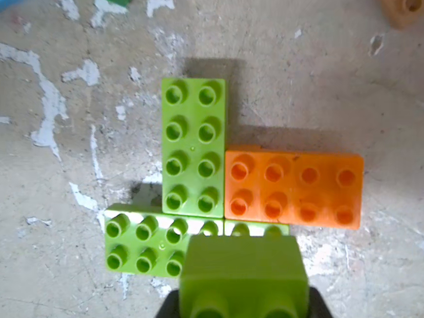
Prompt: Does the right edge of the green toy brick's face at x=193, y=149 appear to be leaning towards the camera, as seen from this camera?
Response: Yep

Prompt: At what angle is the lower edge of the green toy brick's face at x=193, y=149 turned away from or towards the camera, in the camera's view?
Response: Away by 11°

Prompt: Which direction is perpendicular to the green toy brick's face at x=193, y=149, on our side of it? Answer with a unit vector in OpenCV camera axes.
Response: (-0.23, 0.21, -0.95)

